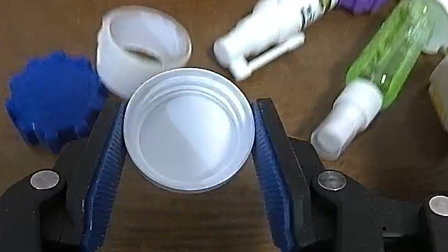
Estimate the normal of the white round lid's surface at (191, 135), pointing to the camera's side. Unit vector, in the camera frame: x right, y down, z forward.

[0.20, -0.32, -0.93]

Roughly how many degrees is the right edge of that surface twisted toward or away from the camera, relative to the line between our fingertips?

6 degrees away

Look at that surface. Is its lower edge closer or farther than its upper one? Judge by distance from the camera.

closer

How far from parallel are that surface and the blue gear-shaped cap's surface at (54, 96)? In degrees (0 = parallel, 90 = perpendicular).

10 degrees

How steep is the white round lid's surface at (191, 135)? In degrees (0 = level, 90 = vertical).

10 degrees

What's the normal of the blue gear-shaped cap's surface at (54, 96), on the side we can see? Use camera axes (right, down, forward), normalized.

[0.13, -0.47, -0.88]

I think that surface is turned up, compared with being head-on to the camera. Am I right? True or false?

true

